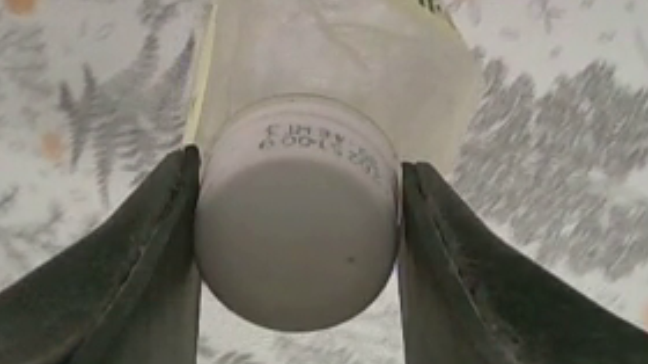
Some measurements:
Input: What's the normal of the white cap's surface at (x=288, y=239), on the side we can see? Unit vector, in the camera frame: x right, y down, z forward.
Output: [-0.01, 0.40, -0.92]
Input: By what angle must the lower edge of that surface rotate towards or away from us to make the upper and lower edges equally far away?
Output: turn it 27 deg towards us
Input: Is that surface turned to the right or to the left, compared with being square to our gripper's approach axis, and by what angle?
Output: 1 deg left
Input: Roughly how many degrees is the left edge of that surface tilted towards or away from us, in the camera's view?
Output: 3 deg away
